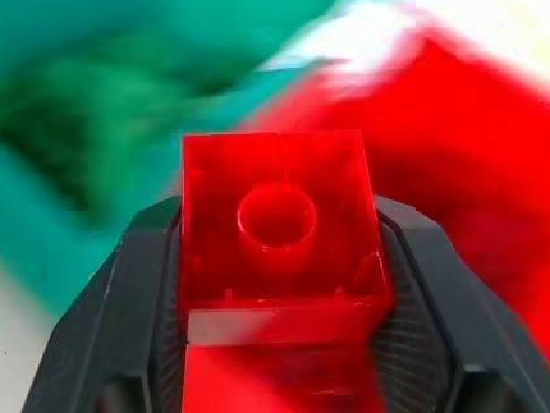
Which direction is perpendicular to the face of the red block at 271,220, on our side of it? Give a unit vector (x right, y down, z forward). [0.02, -0.32, -0.95]
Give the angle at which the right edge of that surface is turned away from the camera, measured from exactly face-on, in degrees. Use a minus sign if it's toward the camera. 1
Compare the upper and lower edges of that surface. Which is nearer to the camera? Lower
